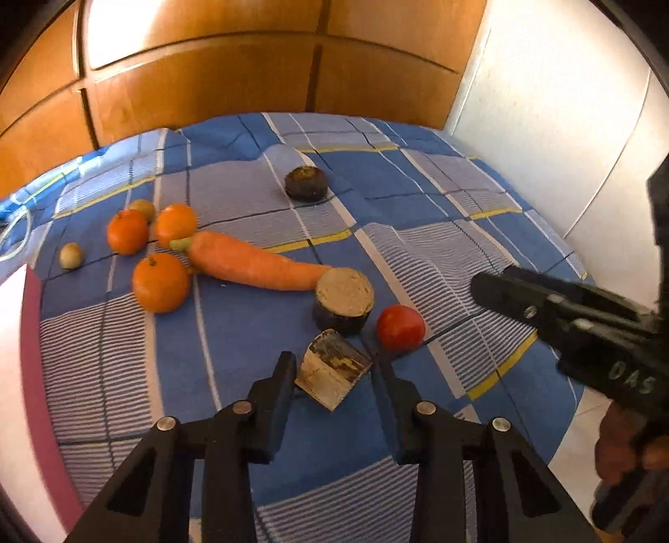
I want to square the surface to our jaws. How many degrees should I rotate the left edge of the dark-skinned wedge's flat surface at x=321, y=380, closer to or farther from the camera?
Turn it 19 deg closer to the camera
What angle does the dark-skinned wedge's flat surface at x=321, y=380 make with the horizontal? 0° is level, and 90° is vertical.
46 deg
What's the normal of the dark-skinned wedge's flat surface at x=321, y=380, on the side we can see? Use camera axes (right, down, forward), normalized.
x=-0.30, y=-0.02, z=-0.95
